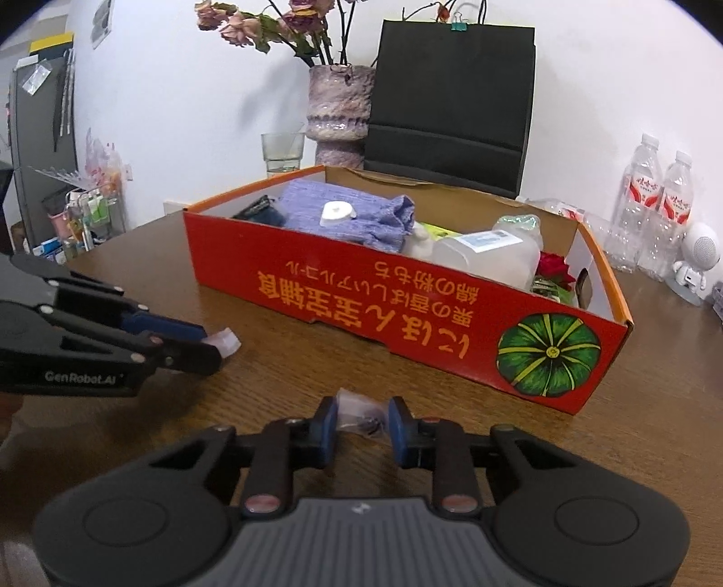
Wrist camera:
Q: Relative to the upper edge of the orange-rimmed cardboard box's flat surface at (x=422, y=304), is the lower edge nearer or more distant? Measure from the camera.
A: more distant
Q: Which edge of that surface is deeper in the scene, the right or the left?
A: left
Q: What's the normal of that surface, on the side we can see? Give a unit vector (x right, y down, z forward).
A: [-0.45, 0.46, -0.77]
